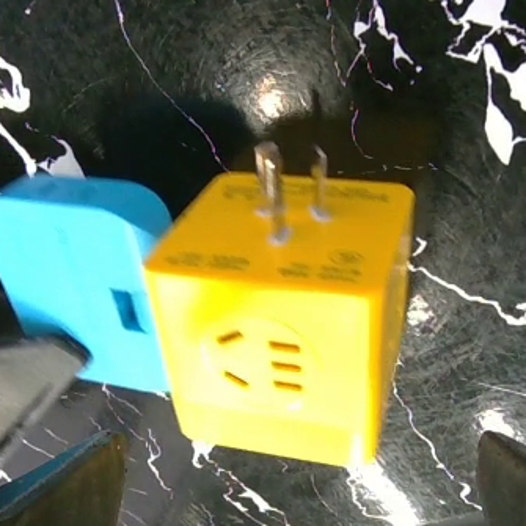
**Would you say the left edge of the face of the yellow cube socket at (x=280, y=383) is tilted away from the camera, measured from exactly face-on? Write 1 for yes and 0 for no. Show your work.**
Normal (right, down, forward): [-0.30, 0.51, -0.81]
Result: 1

